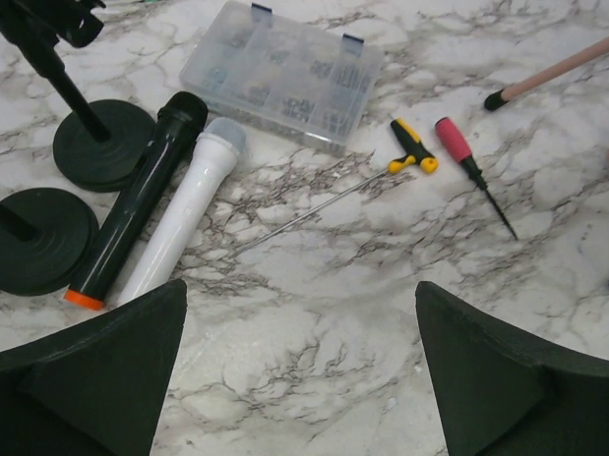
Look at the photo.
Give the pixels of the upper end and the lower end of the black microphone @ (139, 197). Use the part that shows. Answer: (197, 96) and (79, 304)
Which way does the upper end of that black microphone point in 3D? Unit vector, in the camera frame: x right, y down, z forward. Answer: (0.38, -0.88, 0.28)
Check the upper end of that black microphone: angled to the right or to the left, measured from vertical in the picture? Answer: right
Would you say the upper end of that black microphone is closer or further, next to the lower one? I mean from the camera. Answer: further
